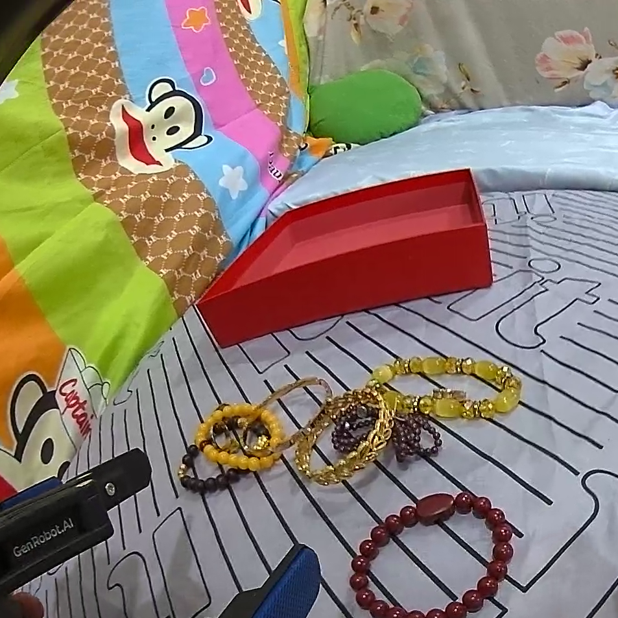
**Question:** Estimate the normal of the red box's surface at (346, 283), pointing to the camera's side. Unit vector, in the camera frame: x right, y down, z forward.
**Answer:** x=-0.24, y=0.54, z=-0.80

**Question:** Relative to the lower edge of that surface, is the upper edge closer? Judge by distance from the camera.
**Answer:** Yes

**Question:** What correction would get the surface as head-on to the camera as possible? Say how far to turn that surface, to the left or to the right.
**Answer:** Turn it 12 deg right

